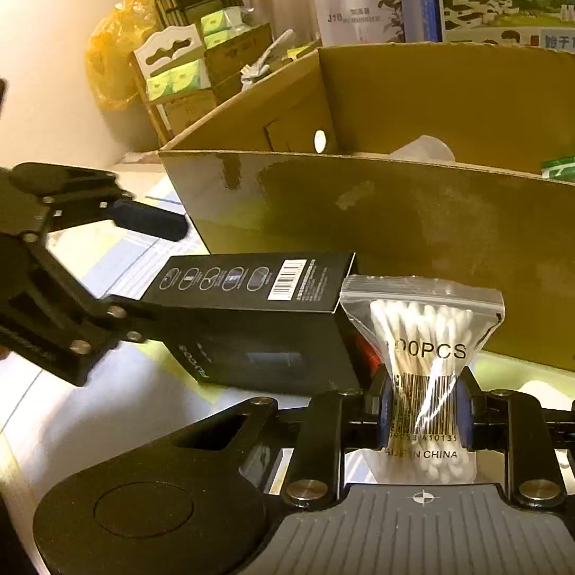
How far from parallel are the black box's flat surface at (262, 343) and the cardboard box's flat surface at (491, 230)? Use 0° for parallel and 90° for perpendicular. 18°
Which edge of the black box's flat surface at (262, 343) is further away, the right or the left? the left edge
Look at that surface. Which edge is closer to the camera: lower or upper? the upper edge
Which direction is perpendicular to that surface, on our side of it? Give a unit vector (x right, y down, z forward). [-0.31, 0.69, -0.66]
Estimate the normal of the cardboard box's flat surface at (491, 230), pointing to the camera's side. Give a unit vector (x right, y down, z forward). [-0.54, 0.72, -0.44]
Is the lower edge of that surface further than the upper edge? yes
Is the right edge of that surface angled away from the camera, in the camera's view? no
